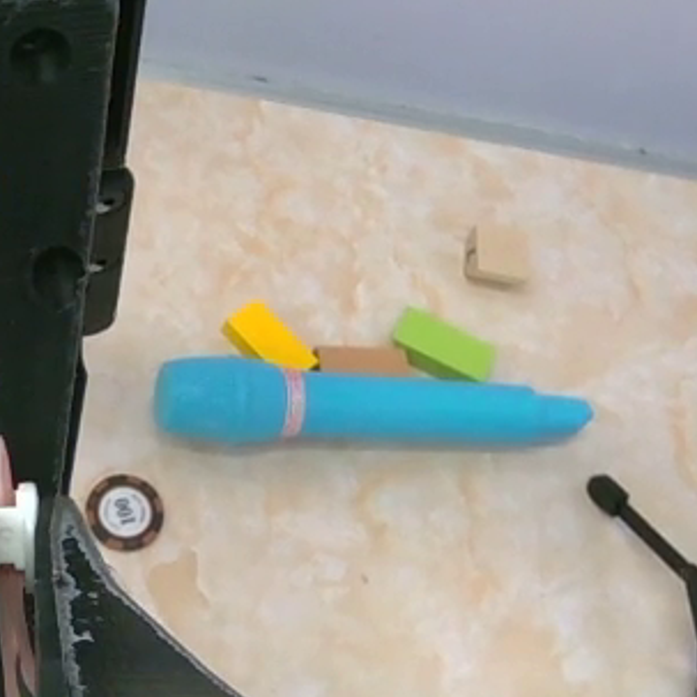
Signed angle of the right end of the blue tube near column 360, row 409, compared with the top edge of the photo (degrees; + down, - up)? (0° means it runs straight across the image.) 4
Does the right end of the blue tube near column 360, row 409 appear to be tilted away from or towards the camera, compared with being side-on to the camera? Away from the camera
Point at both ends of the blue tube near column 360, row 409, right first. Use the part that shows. column 591, row 425 and column 154, row 395
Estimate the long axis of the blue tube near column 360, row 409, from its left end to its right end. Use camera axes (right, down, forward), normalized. (0.90, 0.08, 0.43)
